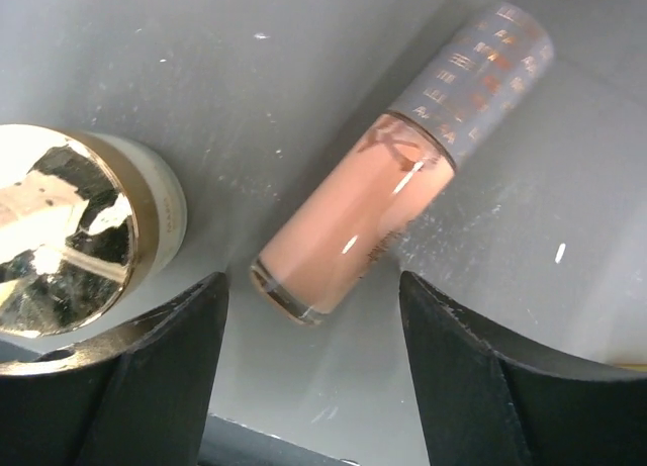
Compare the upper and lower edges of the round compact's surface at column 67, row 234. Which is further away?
The lower edge.
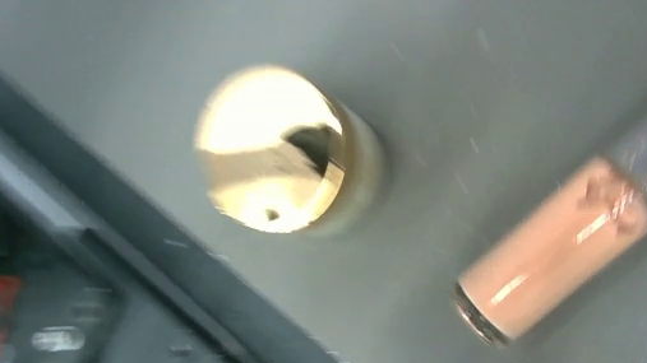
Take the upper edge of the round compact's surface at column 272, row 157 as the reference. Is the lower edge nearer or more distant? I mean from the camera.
Nearer.
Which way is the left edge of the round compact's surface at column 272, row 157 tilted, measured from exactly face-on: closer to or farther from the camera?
Farther from the camera.
